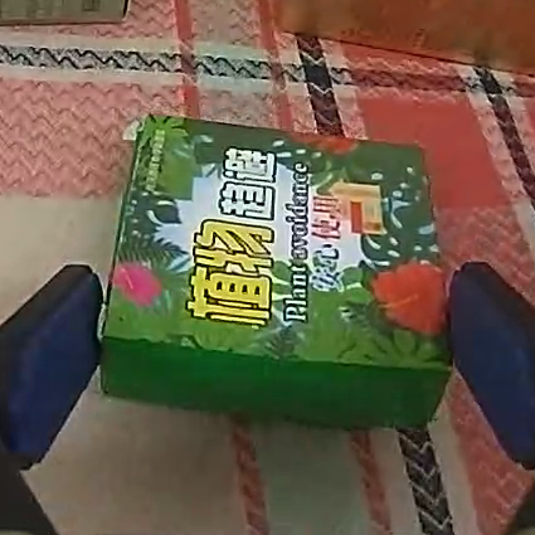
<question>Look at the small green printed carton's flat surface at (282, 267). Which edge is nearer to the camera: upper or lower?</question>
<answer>Lower</answer>
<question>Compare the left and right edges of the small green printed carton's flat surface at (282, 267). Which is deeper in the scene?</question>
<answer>Right</answer>
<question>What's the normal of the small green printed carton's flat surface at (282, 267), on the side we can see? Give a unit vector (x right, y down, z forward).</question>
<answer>[0.13, -0.59, -0.80]</answer>
